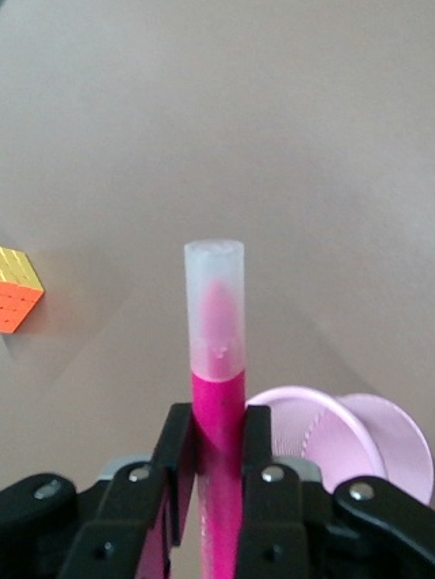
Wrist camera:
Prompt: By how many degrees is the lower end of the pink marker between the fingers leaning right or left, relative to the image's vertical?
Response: 2° right

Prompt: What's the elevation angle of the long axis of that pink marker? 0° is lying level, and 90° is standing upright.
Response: 25°

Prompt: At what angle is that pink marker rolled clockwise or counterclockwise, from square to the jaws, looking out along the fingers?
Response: 0°

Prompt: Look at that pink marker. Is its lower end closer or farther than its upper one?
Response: Farther

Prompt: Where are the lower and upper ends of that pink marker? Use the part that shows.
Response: (224, 578) and (213, 241)

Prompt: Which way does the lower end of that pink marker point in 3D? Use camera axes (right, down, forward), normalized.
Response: x=0.03, y=0.95, z=0.32

